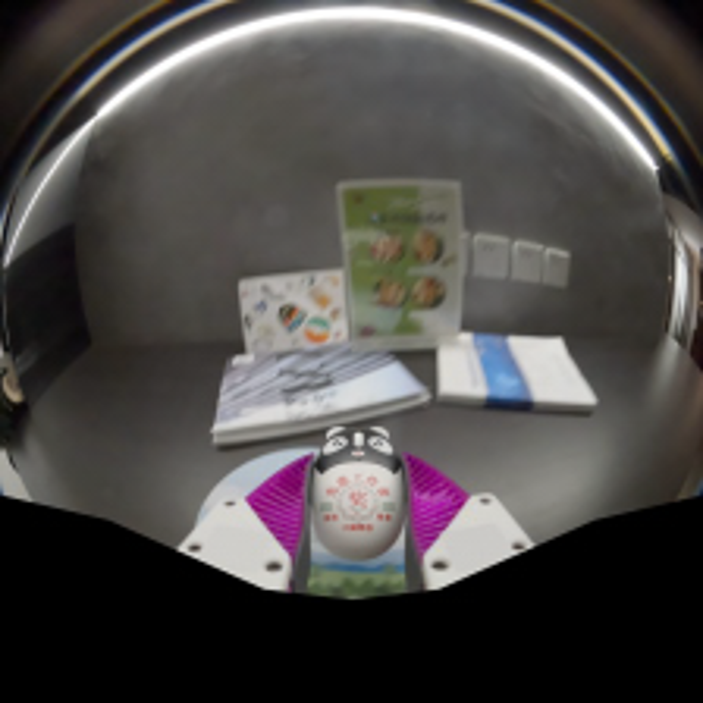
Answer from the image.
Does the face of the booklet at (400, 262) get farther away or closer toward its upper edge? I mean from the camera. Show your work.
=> Normal (right, down, forward): (-0.04, 0.45, -0.89)
Result: Closer
